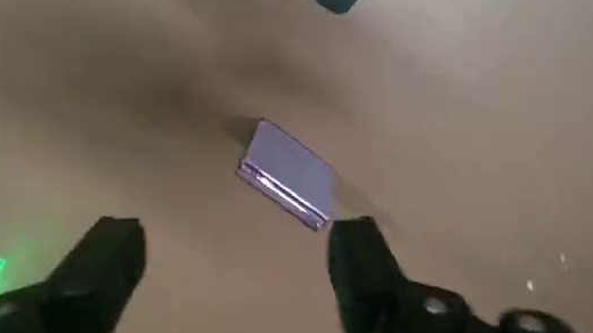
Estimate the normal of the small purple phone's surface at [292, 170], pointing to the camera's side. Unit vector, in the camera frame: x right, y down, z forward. x=0.56, y=-0.73, z=-0.39
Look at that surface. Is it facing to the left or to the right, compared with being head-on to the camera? Right
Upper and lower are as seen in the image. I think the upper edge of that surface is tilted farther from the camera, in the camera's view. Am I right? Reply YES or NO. YES
